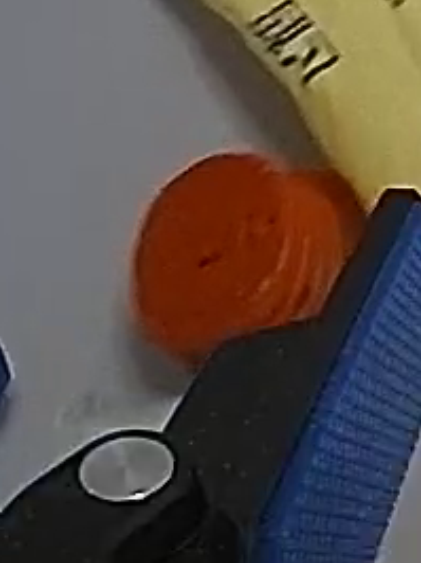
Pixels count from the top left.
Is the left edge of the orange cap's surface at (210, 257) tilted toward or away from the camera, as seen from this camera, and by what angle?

Away from the camera by 43°

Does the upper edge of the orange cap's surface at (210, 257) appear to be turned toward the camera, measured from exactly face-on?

No

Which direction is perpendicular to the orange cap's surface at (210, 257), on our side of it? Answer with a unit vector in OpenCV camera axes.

x=-0.64, y=-0.33, z=-0.70

